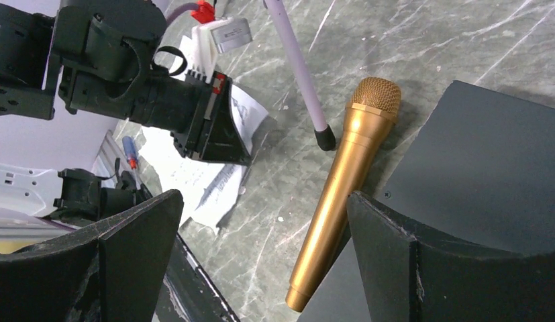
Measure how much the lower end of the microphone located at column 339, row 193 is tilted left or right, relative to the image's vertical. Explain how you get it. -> Ends: lower column 293, row 309; upper column 384, row 79
Result: left by 22°
